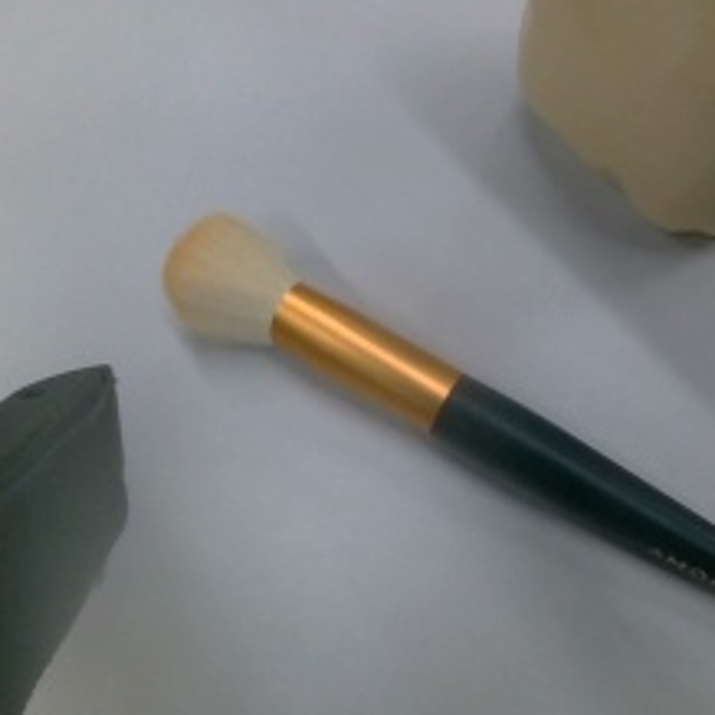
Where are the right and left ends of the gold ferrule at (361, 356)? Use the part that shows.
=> (443, 404) and (280, 307)
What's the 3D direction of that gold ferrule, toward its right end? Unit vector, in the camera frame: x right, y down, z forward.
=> [0.84, 0.50, -0.20]
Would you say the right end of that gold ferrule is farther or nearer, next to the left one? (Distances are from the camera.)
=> Nearer.
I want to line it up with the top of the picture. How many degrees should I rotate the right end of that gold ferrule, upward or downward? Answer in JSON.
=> {"turn": "up", "degrees": 31}
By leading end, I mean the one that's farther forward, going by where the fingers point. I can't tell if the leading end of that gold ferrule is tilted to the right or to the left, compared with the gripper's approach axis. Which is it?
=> Left.
